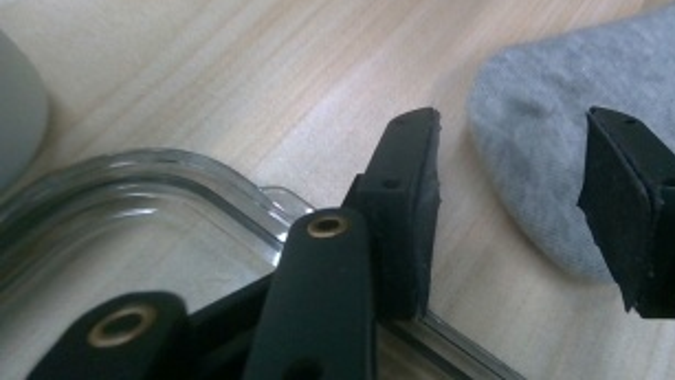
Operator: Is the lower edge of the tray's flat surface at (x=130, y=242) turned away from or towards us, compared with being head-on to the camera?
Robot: towards
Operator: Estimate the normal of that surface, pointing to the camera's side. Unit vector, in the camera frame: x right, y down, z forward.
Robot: [-0.01, -0.28, -0.96]
